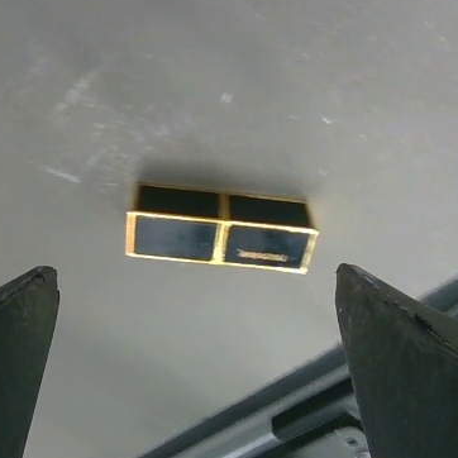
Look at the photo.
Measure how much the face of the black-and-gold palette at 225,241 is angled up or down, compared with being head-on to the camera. Down by 36 deg.
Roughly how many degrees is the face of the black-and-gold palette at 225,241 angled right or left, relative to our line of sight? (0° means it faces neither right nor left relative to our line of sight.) Right by 3 deg.
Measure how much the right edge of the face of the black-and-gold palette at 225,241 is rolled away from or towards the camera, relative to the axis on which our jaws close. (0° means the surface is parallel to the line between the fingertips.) 0 deg.
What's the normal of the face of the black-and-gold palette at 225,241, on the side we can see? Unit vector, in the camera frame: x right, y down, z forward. (0.05, 0.57, -0.82)
